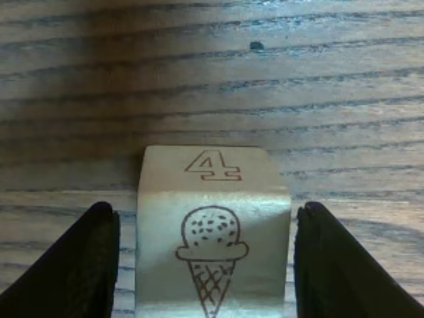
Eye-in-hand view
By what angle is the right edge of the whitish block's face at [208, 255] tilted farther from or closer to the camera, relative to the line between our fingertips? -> 3 degrees farther.
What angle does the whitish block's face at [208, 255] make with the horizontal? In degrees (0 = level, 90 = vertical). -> 5 degrees.
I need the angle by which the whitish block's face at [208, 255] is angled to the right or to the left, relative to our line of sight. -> 4 degrees right.
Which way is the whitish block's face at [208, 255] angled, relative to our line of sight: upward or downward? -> Down.
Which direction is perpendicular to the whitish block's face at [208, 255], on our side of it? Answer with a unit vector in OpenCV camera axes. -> x=0.07, y=0.25, z=-0.97
